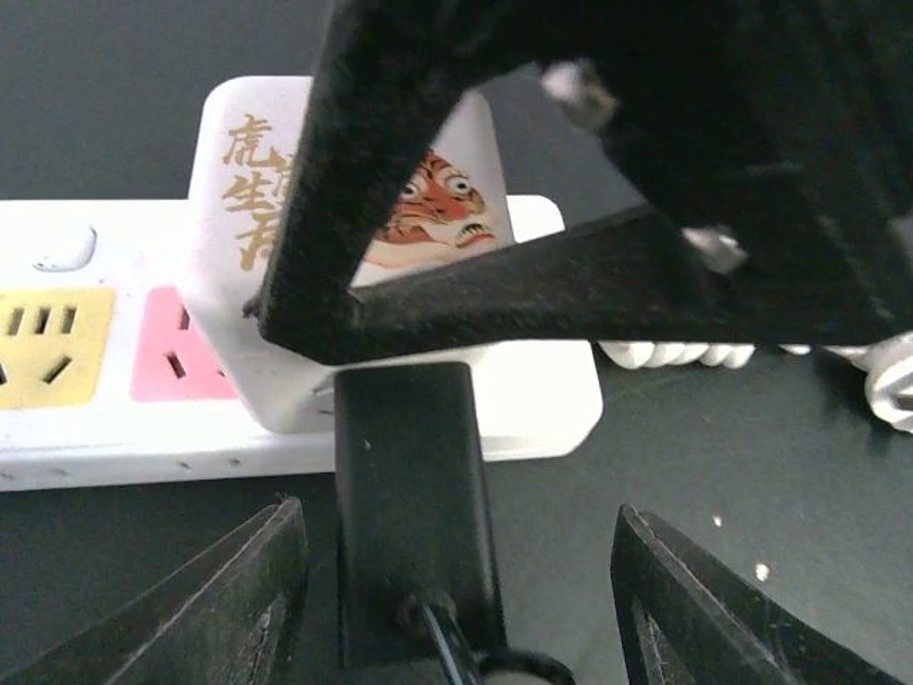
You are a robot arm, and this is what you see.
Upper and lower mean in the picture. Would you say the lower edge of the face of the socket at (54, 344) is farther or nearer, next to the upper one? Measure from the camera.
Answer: Nearer.
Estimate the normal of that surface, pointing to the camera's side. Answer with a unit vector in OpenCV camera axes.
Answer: [0.08, -0.45, -0.89]
